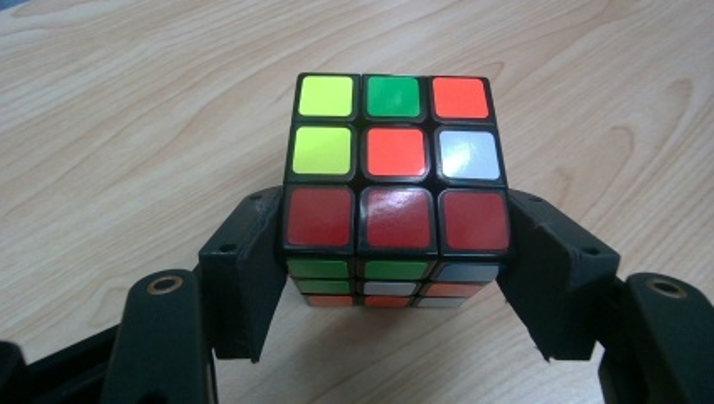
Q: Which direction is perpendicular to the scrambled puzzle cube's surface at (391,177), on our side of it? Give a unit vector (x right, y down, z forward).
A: x=0.01, y=-0.37, z=-0.93
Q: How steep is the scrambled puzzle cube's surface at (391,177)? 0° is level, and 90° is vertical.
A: 4 deg
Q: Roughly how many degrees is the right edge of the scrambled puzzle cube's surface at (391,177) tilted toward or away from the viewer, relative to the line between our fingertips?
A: 0 deg
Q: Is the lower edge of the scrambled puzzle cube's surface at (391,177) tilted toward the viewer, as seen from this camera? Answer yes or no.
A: Yes
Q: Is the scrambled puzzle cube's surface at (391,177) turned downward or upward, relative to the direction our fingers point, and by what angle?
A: Upward by 39 deg
